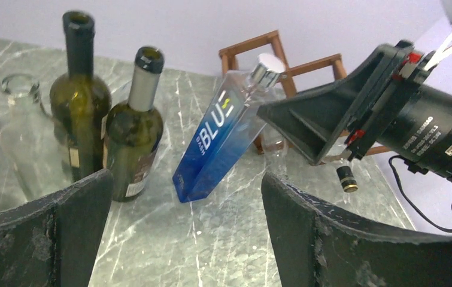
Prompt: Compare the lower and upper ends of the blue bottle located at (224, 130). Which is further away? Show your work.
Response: Ends: upper (268, 52); lower (183, 203)
Axis, lower to upper (right, down, forward): x=0.38, y=-0.63, z=-0.68
Result: Lower.

